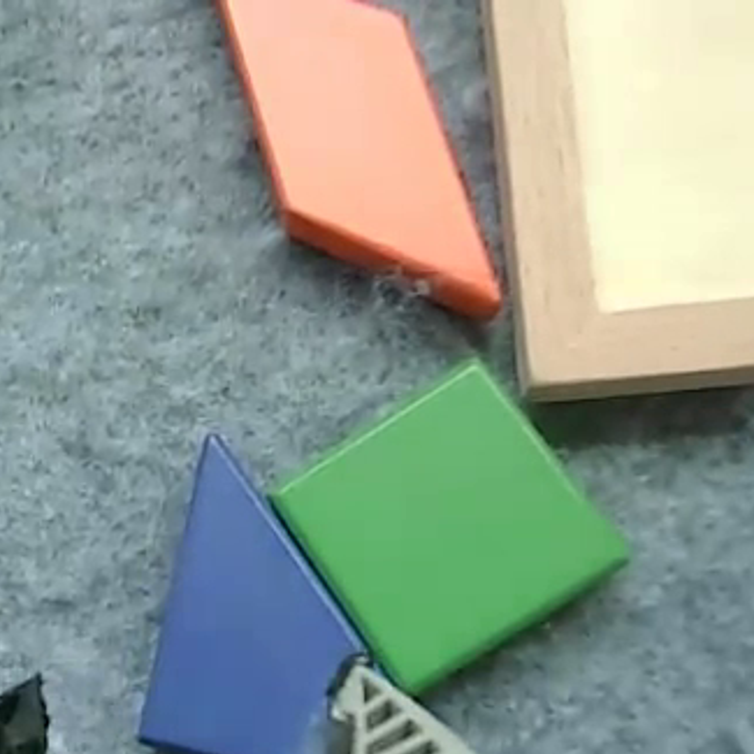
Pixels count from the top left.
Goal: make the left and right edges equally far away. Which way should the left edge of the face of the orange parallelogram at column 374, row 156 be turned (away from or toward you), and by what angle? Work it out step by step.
Normal (right, down, forward): [0.04, -0.33, -0.94]
Result: turn it 2 degrees away from me

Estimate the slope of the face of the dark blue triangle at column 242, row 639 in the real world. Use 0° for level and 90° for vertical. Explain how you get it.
Normal (right, down, forward): [-0.02, -0.32, -0.95]
Up: [0.00, -0.32, -0.95]
Result: 1 degree

